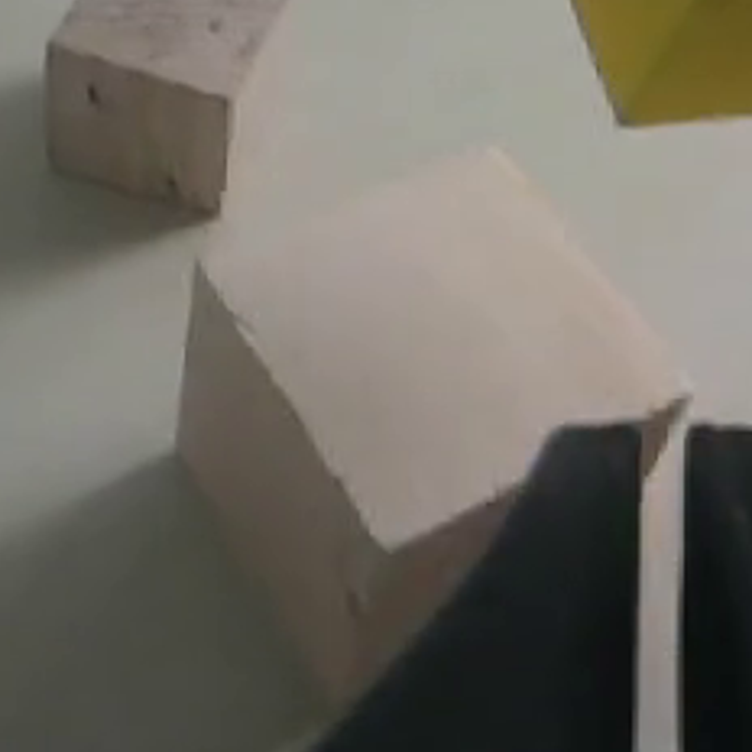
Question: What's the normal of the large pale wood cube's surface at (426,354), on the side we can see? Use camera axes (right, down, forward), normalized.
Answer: (0.13, -0.57, -0.81)

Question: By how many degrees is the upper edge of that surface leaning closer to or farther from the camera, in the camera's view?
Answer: 36 degrees farther

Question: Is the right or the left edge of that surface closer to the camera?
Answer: Left

